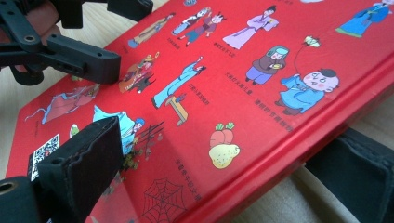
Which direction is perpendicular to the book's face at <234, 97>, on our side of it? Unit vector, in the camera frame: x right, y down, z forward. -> [-0.38, -0.54, -0.76]
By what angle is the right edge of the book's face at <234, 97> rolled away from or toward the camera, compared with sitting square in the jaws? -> toward by 23 degrees
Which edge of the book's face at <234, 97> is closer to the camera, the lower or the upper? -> lower
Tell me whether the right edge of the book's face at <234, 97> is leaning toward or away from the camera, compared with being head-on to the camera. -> toward
